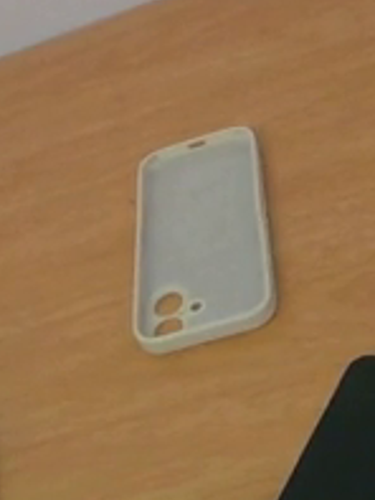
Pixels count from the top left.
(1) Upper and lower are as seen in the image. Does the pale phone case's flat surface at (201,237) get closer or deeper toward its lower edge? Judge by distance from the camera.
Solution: Closer
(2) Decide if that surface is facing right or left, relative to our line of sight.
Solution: Left
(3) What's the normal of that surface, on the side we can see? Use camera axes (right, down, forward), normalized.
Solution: (-0.38, -0.65, -0.66)
